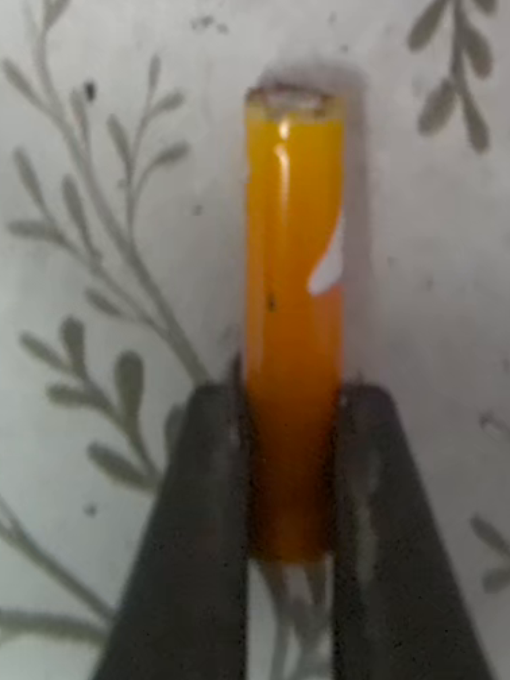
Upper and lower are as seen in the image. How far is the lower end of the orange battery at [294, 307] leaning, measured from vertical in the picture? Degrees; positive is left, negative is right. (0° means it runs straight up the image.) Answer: 1
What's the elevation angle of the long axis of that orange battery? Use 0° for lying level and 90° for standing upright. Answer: 3 degrees
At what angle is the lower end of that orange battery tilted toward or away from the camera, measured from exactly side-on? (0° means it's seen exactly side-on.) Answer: 29 degrees away
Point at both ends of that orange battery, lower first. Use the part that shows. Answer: [288, 570] and [299, 85]
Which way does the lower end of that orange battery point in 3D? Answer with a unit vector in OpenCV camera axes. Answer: (-0.01, 0.87, 0.49)
